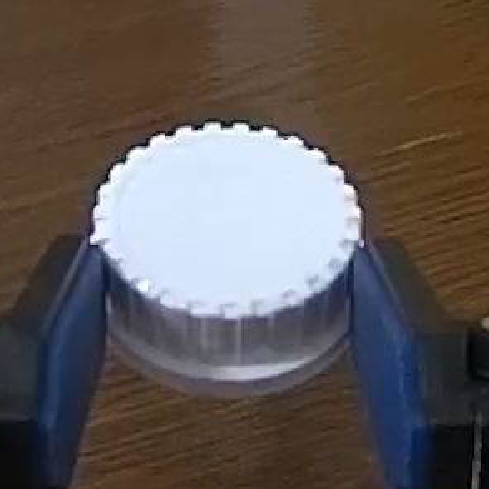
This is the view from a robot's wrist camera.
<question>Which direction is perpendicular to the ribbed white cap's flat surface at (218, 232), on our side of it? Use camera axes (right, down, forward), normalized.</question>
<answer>[-0.02, -0.71, -0.71]</answer>
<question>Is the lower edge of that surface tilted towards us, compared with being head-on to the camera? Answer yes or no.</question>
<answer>Yes</answer>
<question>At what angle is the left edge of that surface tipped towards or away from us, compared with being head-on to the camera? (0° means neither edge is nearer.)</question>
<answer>3 deg away</answer>
